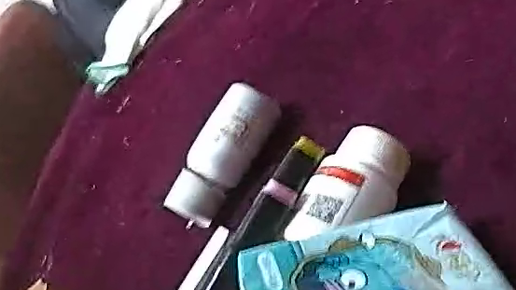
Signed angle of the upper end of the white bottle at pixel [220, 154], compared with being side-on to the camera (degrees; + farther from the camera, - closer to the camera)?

2

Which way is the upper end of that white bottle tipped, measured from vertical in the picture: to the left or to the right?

right

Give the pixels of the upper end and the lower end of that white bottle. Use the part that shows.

[260, 92] and [182, 218]

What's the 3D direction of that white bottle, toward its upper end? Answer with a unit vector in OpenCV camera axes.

(0.52, -0.85, 0.09)

